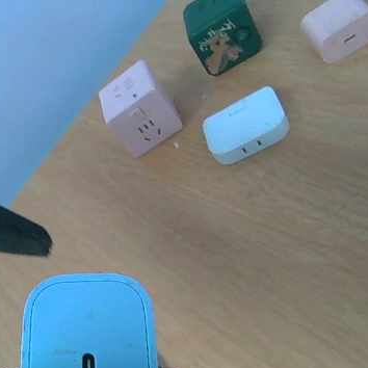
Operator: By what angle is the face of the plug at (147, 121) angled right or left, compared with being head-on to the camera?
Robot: 15 deg right
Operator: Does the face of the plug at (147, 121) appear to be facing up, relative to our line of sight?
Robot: no
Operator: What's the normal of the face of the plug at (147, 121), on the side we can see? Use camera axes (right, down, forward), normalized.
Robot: (0.26, 0.66, -0.70)
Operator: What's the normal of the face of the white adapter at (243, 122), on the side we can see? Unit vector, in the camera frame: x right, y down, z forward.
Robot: (-0.46, -0.56, -0.69)
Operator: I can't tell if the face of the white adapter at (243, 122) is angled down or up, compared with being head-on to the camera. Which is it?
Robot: up
